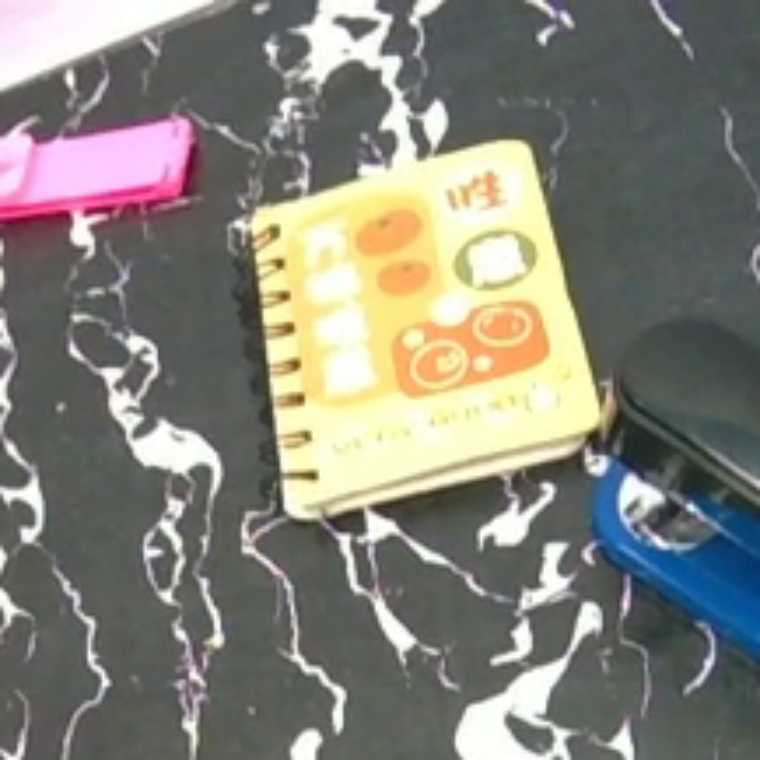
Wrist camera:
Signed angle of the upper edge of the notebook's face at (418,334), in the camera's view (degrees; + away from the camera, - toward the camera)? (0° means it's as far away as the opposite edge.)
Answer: 41
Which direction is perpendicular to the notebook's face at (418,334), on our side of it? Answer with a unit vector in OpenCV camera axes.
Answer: x=-0.17, y=-0.62, z=-0.77
